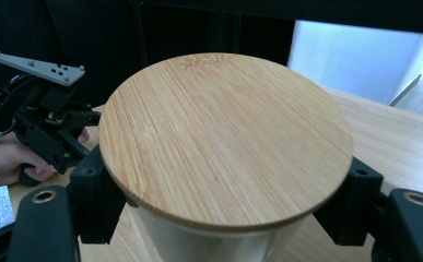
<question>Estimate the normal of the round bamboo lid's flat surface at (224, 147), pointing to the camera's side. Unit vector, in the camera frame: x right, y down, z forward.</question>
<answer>[0.05, -0.72, -0.69]</answer>
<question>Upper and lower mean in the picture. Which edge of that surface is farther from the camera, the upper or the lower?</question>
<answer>upper</answer>
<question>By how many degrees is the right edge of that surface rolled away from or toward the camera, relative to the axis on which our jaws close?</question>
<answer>1° toward</answer>
